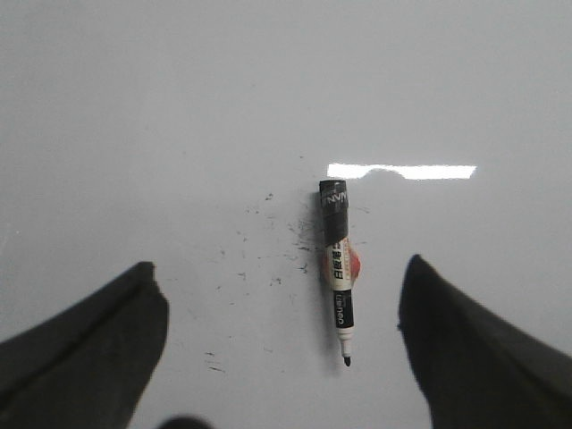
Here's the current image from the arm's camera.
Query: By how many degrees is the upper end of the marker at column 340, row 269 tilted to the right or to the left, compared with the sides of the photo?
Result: 4° left.
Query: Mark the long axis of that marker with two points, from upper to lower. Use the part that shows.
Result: column 334, row 179 and column 347, row 366
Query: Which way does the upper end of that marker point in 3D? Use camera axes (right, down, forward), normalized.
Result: x=-0.07, y=-1.00, z=-0.06
